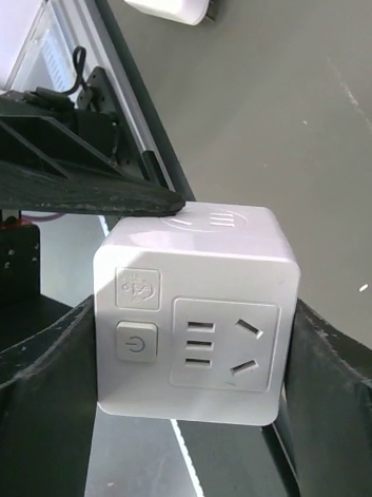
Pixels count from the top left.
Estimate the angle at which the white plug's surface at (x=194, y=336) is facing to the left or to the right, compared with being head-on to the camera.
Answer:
4 degrees to the left
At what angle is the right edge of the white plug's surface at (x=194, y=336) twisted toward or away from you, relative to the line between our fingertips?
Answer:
3 degrees toward me
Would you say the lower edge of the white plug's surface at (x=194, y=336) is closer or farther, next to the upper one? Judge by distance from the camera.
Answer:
farther
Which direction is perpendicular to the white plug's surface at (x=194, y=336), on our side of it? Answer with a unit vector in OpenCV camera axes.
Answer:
x=-0.08, y=0.27, z=-0.96
